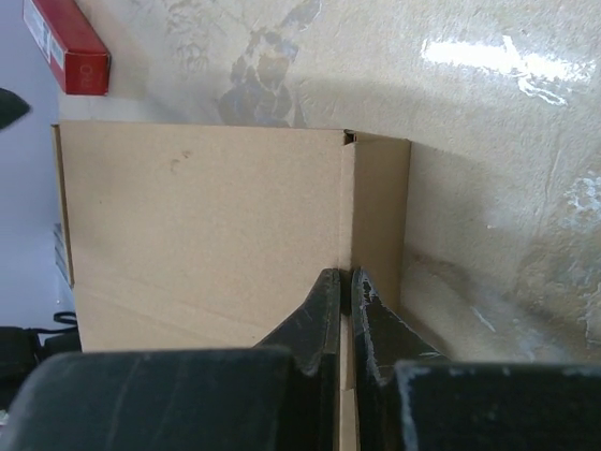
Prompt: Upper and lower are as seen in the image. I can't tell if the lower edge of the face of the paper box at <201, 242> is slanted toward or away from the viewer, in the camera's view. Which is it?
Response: away from the viewer

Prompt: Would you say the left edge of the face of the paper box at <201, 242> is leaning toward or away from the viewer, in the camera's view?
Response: away from the viewer

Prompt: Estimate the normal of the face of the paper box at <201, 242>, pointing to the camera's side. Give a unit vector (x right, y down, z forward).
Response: x=-0.58, y=0.18, z=-0.80

